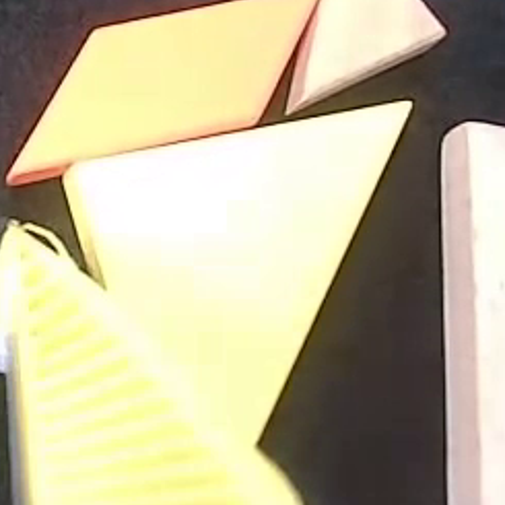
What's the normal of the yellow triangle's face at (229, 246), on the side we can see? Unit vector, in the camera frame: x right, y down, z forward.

[0.40, -0.25, -0.88]

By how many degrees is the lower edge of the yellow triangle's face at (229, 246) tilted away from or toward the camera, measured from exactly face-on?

16 degrees toward

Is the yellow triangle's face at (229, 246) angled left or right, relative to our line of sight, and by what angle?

23 degrees right

